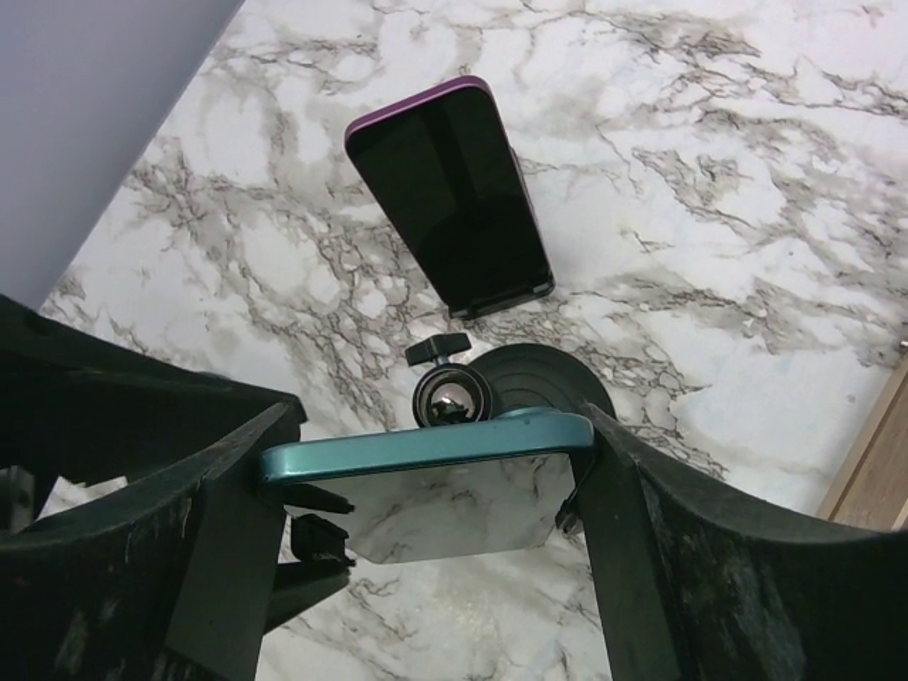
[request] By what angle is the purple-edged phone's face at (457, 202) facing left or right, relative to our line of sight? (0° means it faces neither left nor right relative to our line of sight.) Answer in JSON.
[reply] {"direction": "right", "degrees": 11}
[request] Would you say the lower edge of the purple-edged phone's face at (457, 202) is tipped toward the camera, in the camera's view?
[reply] no
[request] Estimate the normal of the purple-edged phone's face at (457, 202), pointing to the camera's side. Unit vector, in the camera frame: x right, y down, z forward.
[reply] x=0.13, y=0.83, z=-0.55
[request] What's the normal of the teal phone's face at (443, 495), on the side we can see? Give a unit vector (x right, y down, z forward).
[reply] x=0.10, y=0.87, z=-0.49
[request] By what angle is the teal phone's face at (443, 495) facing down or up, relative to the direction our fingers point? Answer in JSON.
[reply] {"direction": "down", "degrees": 11}
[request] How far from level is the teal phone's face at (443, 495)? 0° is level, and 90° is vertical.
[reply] 77°
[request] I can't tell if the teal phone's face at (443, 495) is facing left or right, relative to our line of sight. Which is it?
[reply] right
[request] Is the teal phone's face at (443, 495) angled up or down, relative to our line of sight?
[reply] down
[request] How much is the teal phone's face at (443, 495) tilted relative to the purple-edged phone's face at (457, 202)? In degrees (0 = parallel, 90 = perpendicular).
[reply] 5°
